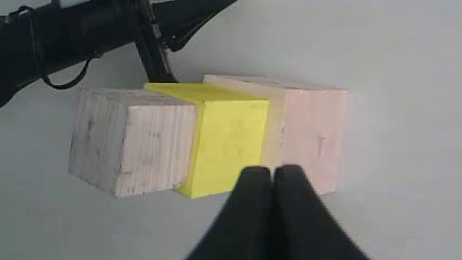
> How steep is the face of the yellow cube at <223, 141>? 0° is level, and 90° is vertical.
88°
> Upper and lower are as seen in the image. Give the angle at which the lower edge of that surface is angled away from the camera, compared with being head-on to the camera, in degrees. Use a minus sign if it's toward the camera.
10
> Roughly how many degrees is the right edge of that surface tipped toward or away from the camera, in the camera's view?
45° away from the camera
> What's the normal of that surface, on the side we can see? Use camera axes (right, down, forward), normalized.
(0.72, 0.11, -0.69)
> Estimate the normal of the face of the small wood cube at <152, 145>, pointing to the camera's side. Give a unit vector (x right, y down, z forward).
(0.70, 0.12, -0.70)
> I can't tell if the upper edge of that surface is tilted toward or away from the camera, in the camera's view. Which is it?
toward the camera
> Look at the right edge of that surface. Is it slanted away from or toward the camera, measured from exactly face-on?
away from the camera
